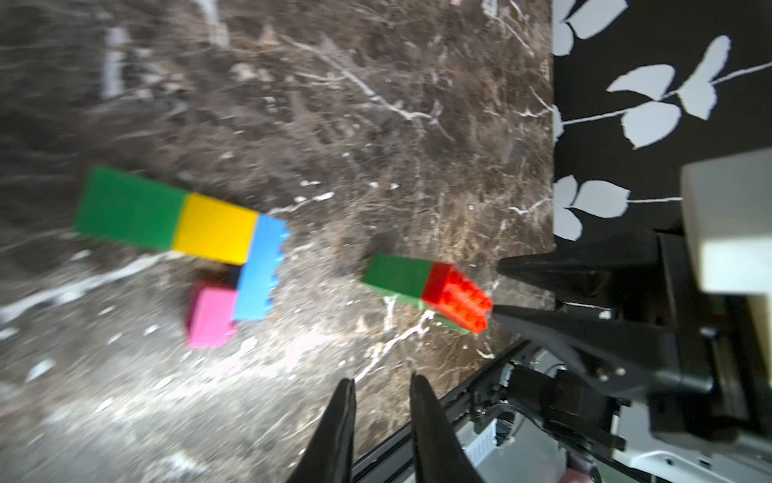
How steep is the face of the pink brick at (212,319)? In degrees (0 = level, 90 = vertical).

4 degrees.

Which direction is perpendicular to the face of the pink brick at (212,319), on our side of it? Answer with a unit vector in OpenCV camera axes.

[0.59, 0.04, -0.81]

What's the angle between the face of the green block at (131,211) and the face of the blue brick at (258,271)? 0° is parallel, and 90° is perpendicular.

1 degree.

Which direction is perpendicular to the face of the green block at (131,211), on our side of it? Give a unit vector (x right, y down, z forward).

[0.64, 0.07, -0.77]

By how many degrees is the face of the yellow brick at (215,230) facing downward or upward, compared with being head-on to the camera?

1 degree down.

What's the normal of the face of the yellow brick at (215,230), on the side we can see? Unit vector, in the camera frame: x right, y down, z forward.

[0.63, 0.05, -0.78]

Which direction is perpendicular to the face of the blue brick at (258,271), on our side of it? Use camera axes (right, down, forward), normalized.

[0.63, 0.05, -0.77]

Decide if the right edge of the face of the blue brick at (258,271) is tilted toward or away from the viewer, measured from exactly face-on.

Away.

